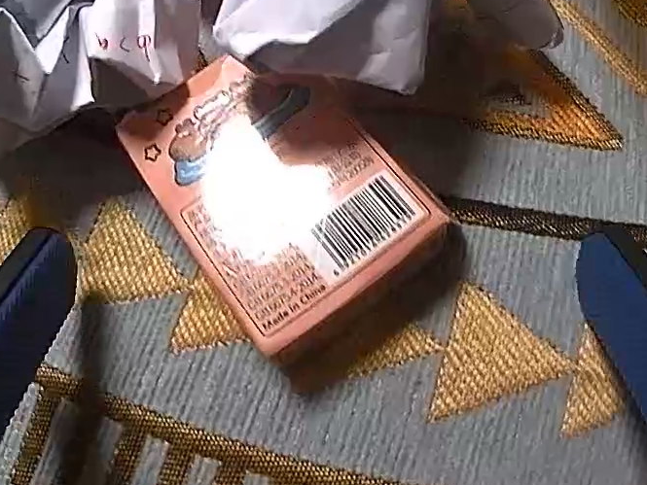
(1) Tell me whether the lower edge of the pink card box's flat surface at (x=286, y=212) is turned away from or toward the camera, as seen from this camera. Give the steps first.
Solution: Normal (right, down, forward): (-0.10, -0.27, -0.96)
Result: Toward the camera
